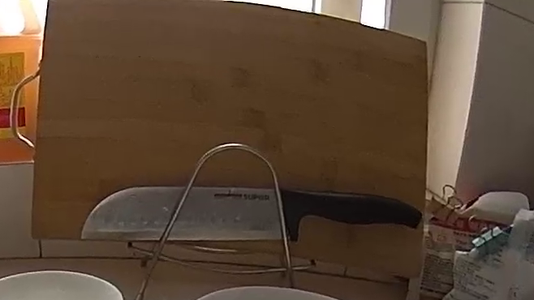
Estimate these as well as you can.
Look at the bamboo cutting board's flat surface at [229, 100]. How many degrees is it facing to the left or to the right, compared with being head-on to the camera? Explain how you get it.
Normal (right, down, forward): x=0.18, y=-0.20, z=-0.96
Result: 7 degrees right

